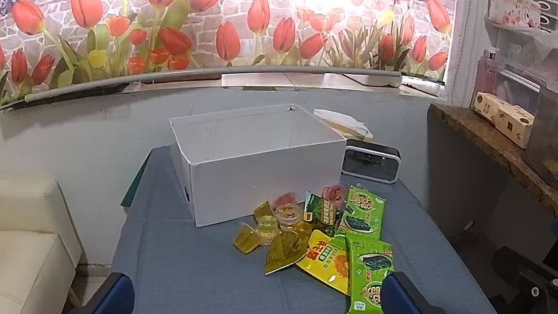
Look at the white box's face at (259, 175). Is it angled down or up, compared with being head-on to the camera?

Down

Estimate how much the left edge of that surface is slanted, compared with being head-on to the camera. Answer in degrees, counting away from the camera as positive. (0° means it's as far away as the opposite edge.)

-27

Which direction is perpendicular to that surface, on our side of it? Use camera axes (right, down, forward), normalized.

[0.45, 0.45, -0.77]

